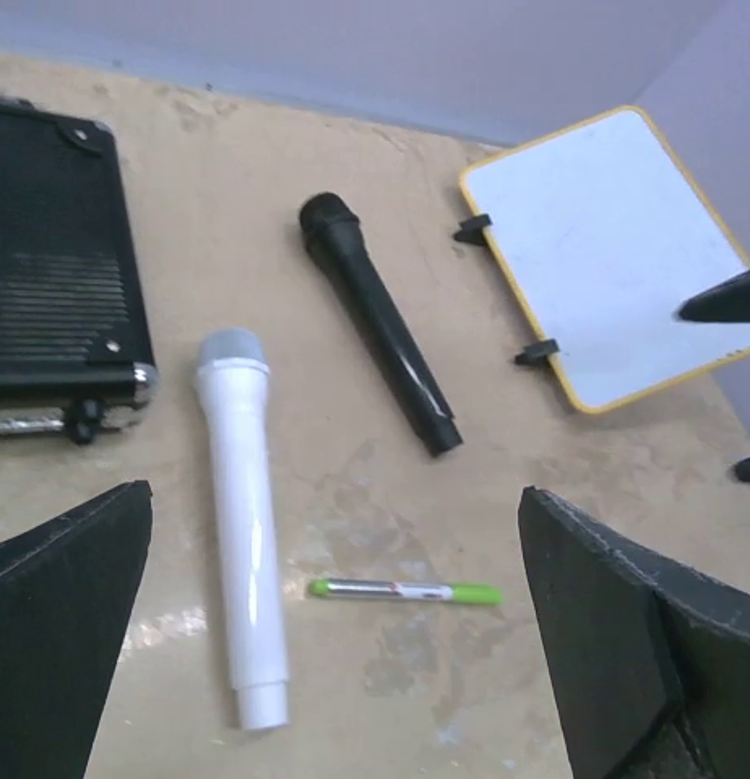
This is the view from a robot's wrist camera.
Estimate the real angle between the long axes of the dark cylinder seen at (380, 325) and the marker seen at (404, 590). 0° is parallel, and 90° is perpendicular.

61 deg

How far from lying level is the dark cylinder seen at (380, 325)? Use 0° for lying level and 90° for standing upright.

3 deg

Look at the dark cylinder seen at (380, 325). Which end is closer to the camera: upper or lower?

the lower end

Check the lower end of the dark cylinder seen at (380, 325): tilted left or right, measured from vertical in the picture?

right

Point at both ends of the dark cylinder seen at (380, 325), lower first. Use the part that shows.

(449, 449) and (309, 198)

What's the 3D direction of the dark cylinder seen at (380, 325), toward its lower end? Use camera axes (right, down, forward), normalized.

[0.47, 0.86, -0.19]

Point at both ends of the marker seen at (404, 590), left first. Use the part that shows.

(309, 586) and (500, 595)

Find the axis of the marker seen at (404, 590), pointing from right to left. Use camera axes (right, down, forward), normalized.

[-0.88, -0.17, -0.43]

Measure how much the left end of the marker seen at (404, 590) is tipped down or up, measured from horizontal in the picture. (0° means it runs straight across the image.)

2 deg up

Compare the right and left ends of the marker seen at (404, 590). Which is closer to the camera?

the left end

